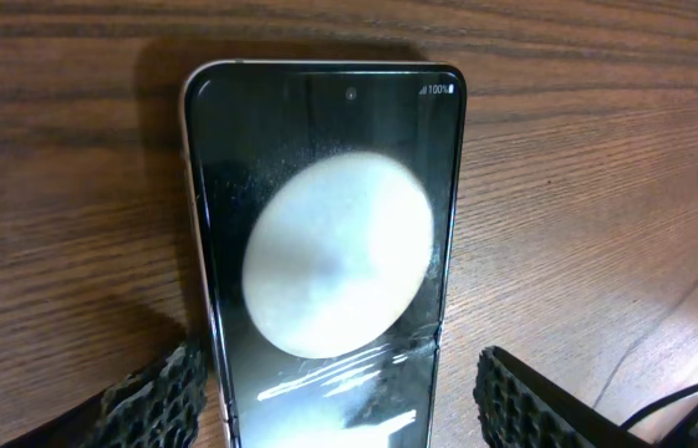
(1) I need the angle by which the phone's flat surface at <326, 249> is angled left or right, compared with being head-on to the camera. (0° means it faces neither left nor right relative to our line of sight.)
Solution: right by 29°
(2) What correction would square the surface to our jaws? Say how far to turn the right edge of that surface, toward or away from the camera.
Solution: turn it toward the camera by 29°
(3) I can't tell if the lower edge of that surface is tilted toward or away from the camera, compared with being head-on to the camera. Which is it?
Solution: away
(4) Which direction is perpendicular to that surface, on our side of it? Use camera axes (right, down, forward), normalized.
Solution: (0.49, 0.32, -0.81)
